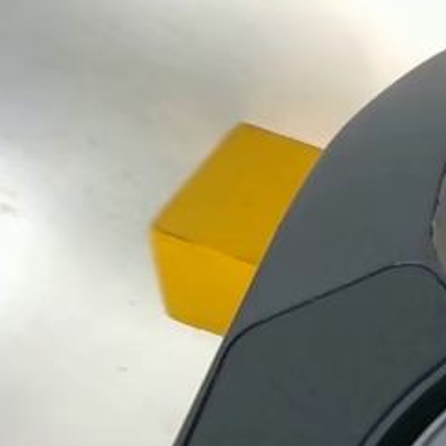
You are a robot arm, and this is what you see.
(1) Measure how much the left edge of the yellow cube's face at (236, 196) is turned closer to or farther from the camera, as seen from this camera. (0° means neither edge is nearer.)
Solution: Farther by 6 degrees
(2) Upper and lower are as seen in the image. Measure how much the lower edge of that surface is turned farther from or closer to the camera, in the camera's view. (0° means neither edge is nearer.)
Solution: Closer by 38 degrees
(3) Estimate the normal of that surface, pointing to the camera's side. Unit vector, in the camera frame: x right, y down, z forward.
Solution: [-0.10, -0.59, -0.80]
